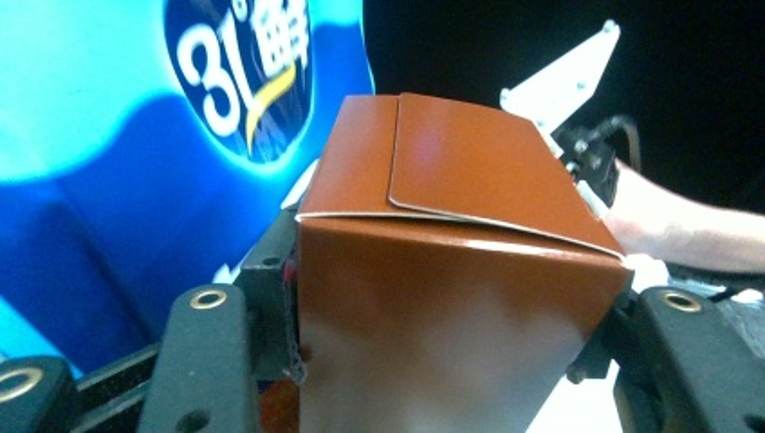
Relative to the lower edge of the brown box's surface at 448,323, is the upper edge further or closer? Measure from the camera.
Closer
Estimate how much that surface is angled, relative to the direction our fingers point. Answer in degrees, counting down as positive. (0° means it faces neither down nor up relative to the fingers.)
14
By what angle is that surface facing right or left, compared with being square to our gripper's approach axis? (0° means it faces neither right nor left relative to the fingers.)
Left by 1°
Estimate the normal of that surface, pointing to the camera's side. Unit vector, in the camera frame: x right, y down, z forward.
(-0.02, 0.52, -0.86)
